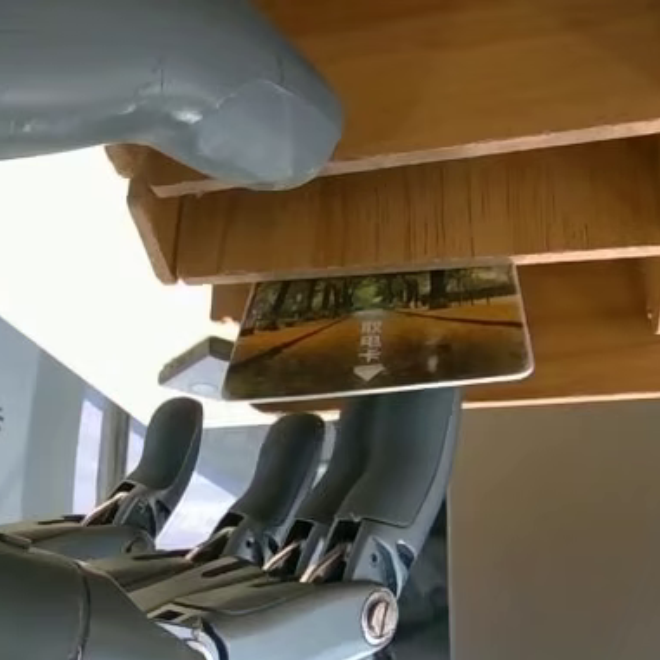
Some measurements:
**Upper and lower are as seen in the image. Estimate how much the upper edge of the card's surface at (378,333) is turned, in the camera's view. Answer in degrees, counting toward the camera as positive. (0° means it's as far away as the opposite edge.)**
-53

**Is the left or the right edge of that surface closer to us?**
The right edge

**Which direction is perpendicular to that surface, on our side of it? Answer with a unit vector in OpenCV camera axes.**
x=-0.20, y=-0.79, z=-0.57

